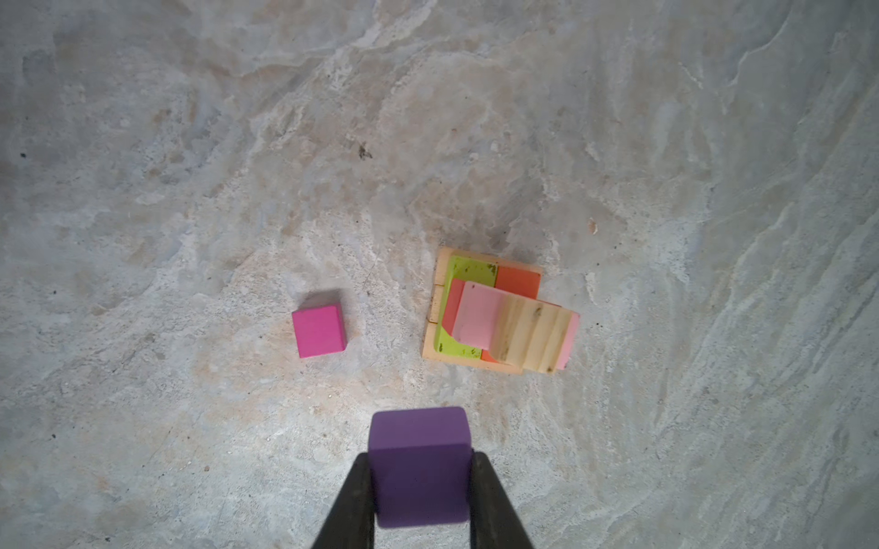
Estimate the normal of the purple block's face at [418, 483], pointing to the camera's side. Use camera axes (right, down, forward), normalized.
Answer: x=0.08, y=0.18, z=-0.98
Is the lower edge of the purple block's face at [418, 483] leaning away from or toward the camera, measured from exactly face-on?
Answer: Away.
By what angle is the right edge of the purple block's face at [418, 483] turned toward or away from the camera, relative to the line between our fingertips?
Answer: 2° away.
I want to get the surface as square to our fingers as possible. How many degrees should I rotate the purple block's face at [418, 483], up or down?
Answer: Turn it 13° down.
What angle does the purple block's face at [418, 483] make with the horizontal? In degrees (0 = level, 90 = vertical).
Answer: 9°.
